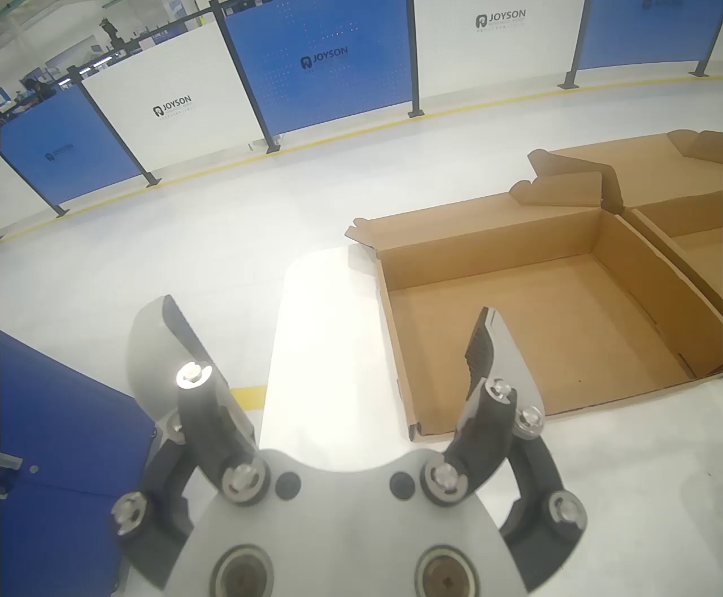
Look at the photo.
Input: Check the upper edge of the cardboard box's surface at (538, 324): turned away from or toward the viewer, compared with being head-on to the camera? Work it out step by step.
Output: Normal (right, down, forward): (-0.17, -0.63, -0.76)
Result: Away from the viewer
